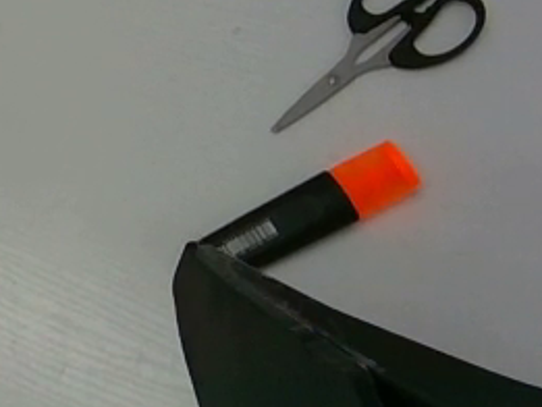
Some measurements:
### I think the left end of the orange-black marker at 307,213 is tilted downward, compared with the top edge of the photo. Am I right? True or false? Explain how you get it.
Ends: left 211,260; right 410,163
Result: true

